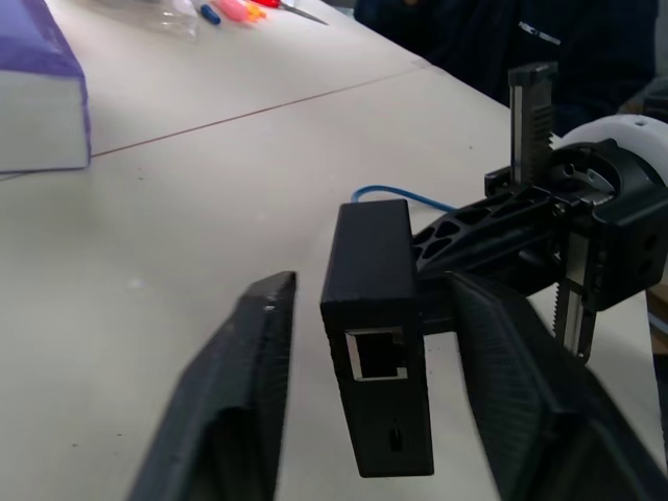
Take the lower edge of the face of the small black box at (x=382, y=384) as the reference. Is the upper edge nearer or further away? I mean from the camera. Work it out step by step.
Normal (right, down, forward): x=-0.03, y=0.45, z=-0.89
Result: nearer

